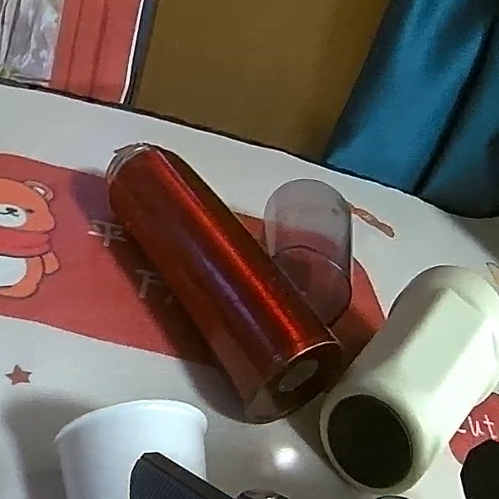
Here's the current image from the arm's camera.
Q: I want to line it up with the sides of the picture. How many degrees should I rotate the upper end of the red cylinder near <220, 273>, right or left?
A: Turn it 36 deg right
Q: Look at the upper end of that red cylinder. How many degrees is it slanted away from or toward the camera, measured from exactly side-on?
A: 36 deg away from the camera
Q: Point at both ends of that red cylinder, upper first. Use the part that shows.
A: <123, 149> and <308, 403>
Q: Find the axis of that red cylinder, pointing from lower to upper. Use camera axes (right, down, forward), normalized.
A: [-0.54, -0.64, 0.56]
